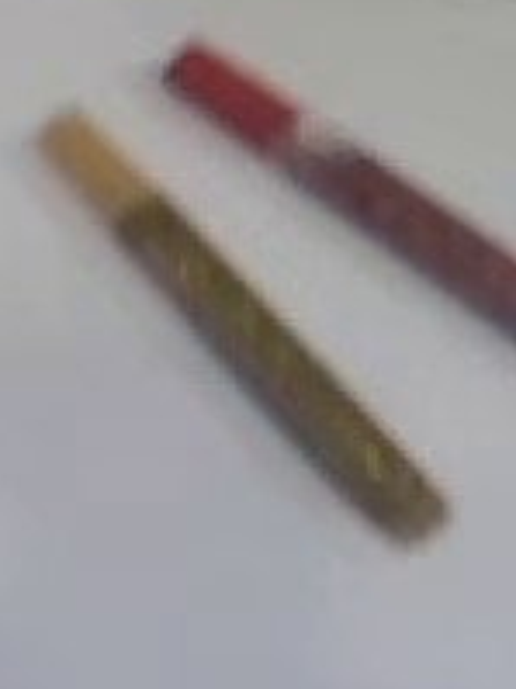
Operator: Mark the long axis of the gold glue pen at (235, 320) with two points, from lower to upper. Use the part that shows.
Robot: (429, 535) and (54, 118)
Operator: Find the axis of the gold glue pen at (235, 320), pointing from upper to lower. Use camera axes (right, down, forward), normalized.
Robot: [0.60, 0.74, -0.29]
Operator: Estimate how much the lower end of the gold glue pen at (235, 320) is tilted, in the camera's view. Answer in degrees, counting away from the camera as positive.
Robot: -18
